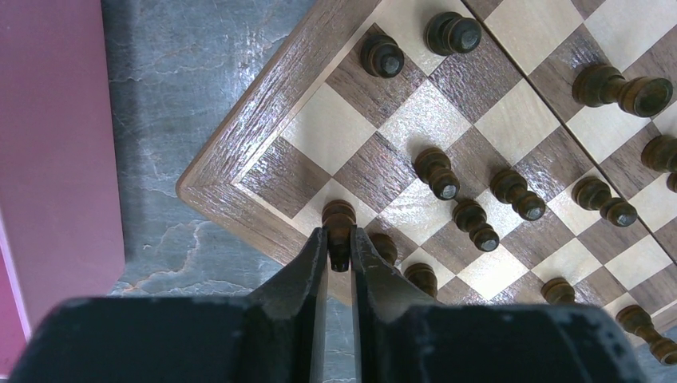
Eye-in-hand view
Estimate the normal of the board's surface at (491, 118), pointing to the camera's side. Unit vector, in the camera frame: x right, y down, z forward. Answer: x=0.04, y=0.45, z=-0.89
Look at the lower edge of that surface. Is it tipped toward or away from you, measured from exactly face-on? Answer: Away
